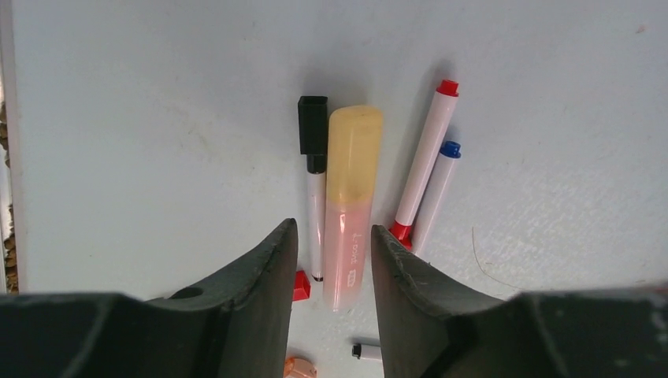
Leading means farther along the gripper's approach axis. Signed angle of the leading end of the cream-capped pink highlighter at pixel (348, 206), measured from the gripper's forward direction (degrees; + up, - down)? 71
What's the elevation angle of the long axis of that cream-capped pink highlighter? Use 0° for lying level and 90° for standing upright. 1 degree.
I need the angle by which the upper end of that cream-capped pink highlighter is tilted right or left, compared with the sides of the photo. 4 degrees right.
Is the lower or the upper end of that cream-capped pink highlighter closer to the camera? The upper end.
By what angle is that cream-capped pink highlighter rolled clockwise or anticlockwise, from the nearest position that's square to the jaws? 3 degrees clockwise.
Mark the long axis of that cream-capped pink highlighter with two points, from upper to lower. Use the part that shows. (356, 105) and (340, 311)
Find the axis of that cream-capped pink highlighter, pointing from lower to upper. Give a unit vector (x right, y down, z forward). x=0.04, y=-0.86, z=-0.51
